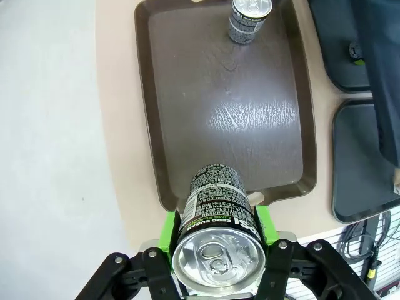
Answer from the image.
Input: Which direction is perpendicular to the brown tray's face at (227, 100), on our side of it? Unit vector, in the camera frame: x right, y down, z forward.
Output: x=-0.02, y=0.15, z=-0.99
